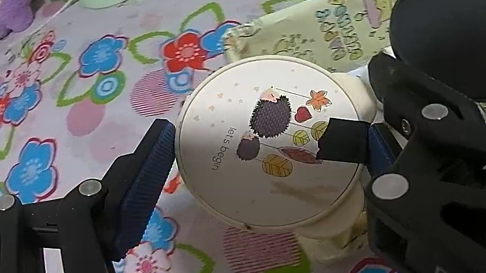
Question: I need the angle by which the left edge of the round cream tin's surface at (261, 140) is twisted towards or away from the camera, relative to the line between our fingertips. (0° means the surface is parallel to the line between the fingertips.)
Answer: 2 deg away from the camera

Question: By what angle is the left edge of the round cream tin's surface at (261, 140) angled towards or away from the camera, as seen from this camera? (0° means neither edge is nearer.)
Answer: 3 deg away from the camera

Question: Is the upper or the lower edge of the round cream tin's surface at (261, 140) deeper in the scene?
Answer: the upper edge

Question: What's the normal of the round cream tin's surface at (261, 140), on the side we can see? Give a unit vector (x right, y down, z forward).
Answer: [-0.10, -0.30, -0.95]

